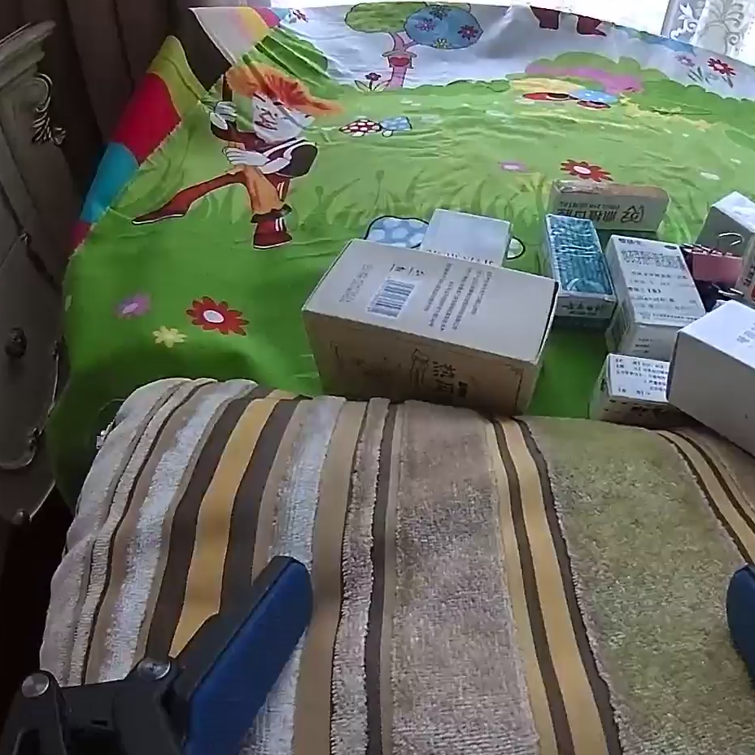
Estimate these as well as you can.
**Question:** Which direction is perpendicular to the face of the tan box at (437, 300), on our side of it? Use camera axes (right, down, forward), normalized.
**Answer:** x=-0.09, y=-0.62, z=-0.78

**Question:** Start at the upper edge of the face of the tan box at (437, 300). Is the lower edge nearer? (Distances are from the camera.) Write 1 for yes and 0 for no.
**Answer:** 1

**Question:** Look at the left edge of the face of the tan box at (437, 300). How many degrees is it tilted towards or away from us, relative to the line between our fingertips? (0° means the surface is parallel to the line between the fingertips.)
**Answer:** 7 degrees towards us.

